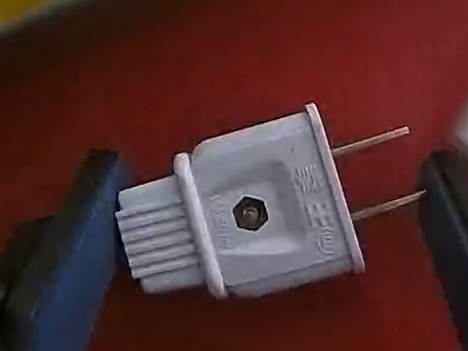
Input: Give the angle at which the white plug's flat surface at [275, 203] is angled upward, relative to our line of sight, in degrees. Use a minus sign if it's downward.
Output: -4
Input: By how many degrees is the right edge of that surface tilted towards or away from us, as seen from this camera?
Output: away by 4 degrees
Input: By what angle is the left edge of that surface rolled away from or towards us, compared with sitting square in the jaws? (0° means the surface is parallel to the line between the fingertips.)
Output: towards by 3 degrees
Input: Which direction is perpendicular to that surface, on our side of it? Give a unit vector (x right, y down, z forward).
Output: x=0.00, y=0.03, z=-1.00
